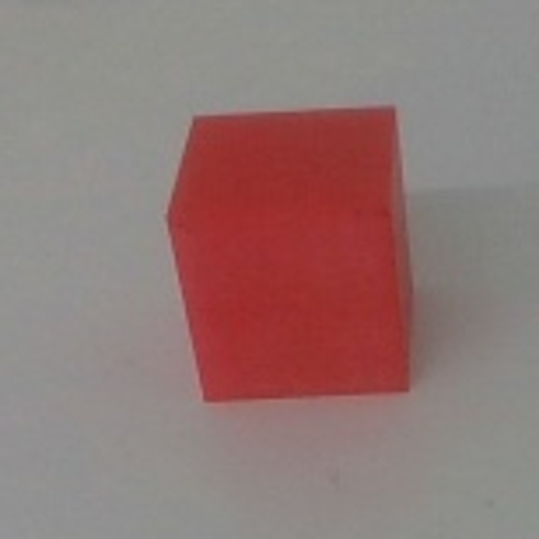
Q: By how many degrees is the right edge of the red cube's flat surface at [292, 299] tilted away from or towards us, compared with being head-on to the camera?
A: Towards by 6°
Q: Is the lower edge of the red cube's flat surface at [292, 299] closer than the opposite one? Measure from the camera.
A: No
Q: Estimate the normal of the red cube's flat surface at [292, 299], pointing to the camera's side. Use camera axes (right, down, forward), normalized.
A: (-0.10, 0.54, -0.84)
